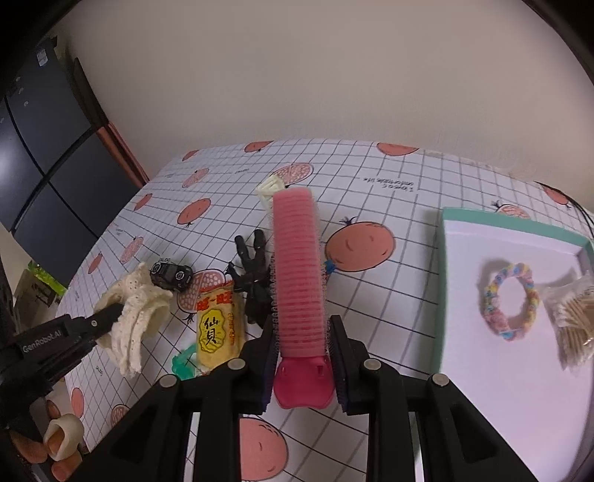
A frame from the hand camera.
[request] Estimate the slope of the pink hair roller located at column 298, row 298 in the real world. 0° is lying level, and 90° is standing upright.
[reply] 26°
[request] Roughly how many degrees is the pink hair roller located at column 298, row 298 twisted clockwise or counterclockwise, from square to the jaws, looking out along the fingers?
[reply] 4° CCW
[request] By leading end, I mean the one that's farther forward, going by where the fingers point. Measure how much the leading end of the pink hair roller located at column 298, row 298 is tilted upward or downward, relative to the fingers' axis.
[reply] 65° up
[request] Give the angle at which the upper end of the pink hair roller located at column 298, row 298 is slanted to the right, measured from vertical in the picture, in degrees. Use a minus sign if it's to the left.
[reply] -3
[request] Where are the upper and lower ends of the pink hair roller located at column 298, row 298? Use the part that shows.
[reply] column 293, row 187 and column 305, row 409
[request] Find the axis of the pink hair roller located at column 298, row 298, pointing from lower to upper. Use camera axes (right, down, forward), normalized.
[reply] (-0.05, -0.96, 0.27)
